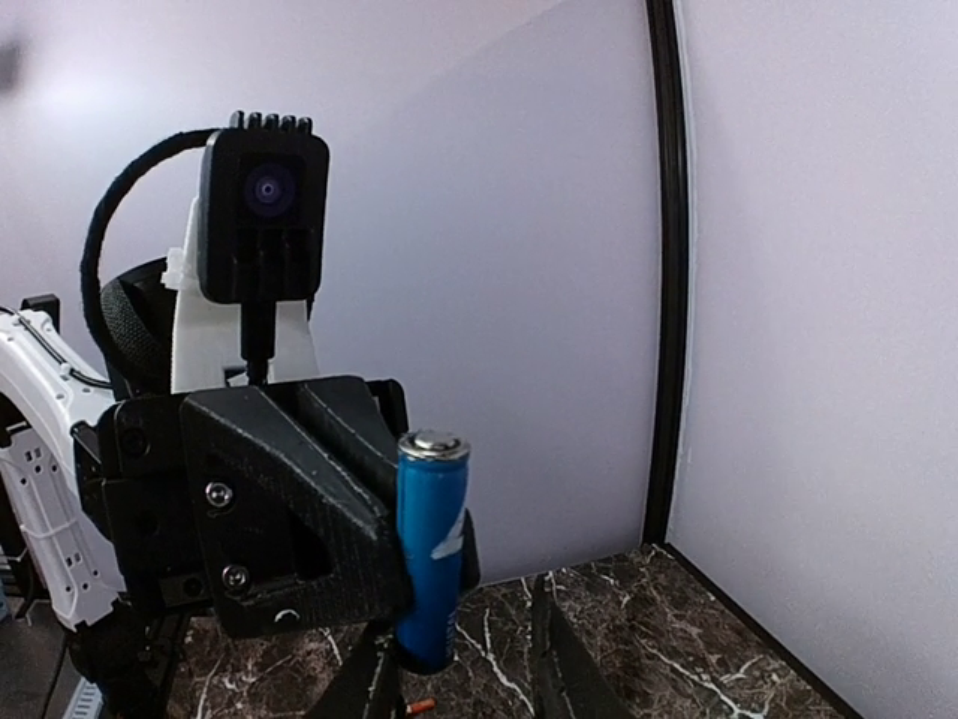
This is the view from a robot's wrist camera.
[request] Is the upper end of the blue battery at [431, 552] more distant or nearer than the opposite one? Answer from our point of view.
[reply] Nearer.
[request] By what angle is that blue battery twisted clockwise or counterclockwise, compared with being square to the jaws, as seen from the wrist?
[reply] Clockwise by 3°.
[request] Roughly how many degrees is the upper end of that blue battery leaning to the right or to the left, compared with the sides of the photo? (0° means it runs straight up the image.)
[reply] To the right by 1°.
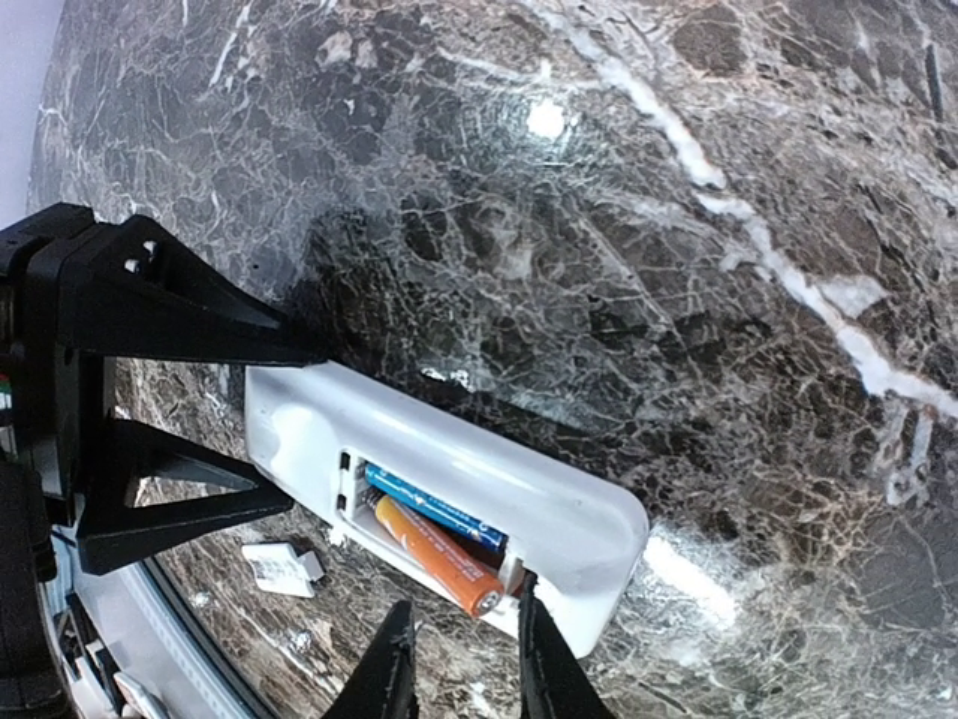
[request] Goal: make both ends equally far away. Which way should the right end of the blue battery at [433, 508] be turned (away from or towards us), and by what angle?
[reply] Turn it away from us by 23°.
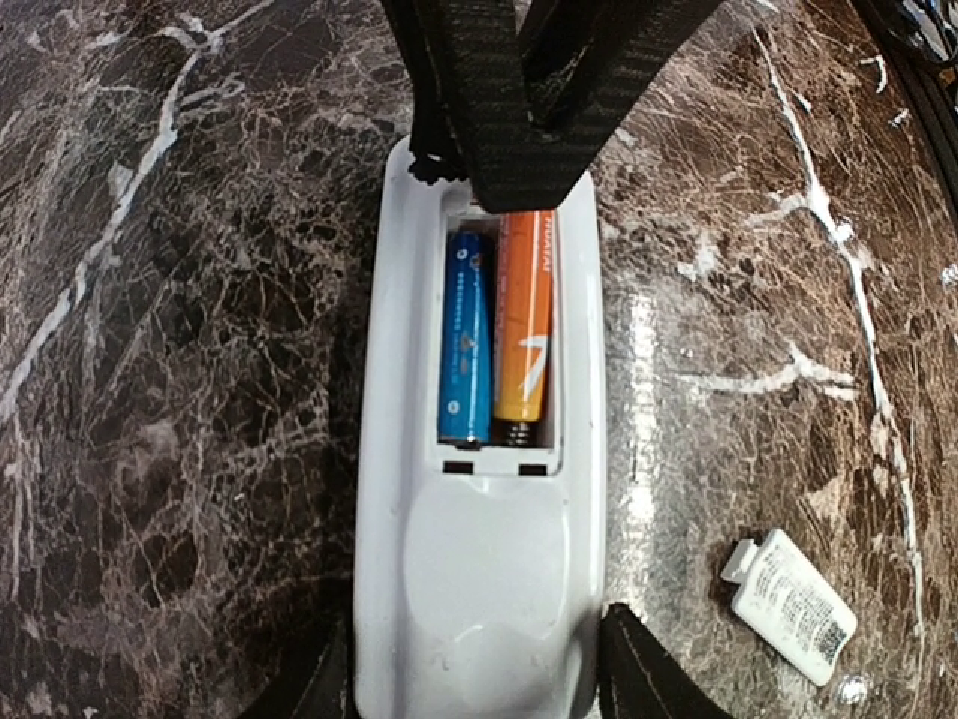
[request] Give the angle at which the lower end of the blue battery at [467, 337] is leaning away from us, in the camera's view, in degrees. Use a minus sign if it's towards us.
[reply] -18
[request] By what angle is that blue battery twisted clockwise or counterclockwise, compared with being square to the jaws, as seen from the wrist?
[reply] Clockwise by 1°.
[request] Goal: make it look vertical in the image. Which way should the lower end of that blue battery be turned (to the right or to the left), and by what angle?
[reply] 0°.
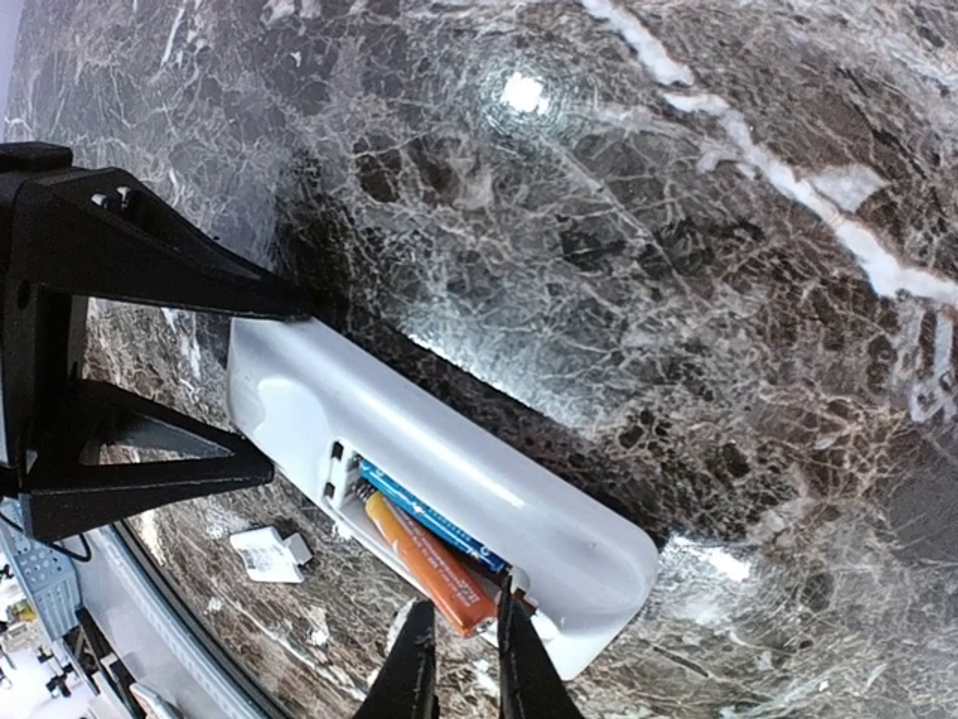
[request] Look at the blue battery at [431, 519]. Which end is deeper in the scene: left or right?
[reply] The left end.
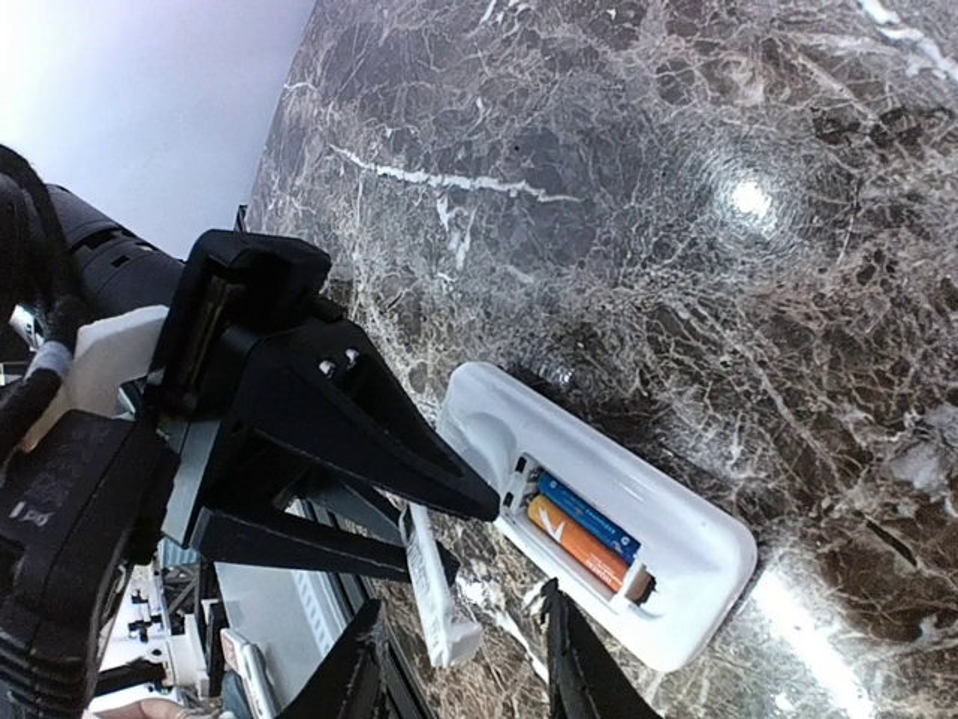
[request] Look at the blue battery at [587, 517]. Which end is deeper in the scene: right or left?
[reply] The left end.
